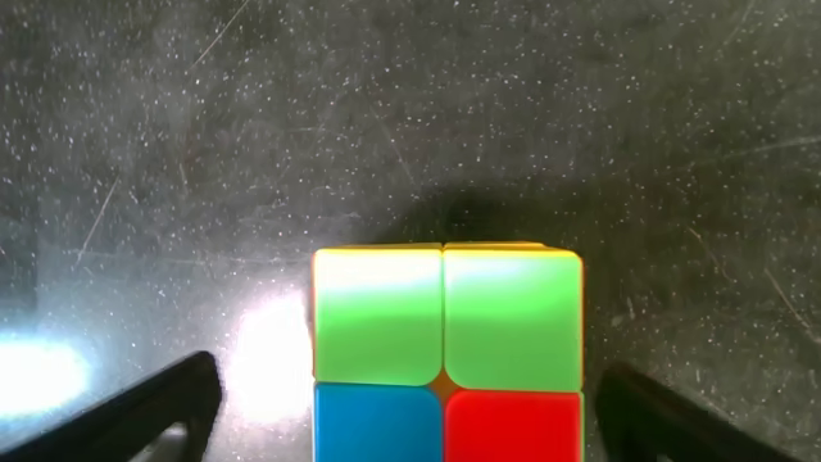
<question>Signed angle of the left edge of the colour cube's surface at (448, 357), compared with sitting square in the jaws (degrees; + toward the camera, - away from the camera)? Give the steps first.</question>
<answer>Normal (right, down, forward): x=-0.09, y=-0.01, z=-1.00
Line between the fingertips: x=1.00, y=0.02, z=0.00
Result: -5</answer>
